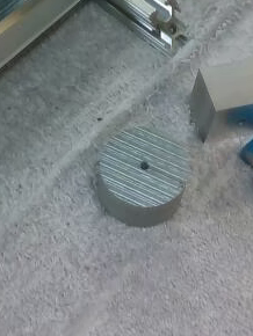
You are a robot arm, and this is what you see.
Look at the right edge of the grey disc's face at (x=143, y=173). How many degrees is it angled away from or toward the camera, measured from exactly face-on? 6° away
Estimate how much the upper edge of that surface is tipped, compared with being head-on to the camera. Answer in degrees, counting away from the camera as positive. 25
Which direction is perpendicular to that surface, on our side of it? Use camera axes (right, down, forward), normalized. x=0.07, y=-0.42, z=-0.90
